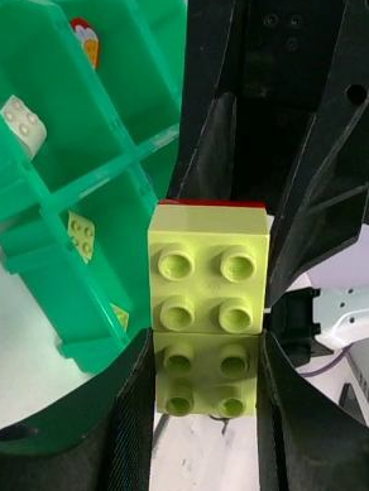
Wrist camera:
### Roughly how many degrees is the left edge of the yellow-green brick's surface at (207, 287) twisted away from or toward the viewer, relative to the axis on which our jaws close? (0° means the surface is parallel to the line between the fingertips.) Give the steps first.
Normal (right, down, forward): (-0.06, 0.44, -0.90)
Line between the fingertips: (1.00, 0.01, -0.10)
Result: 2 deg toward the viewer.

